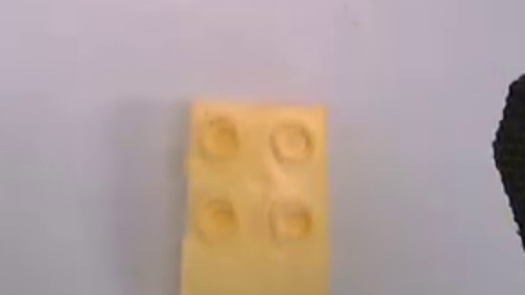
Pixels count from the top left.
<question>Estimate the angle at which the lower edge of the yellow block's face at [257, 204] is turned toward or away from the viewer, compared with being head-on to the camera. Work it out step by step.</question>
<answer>Normal (right, down, forward): x=0.07, y=0.04, z=-1.00
Result: 6° away from the viewer</answer>
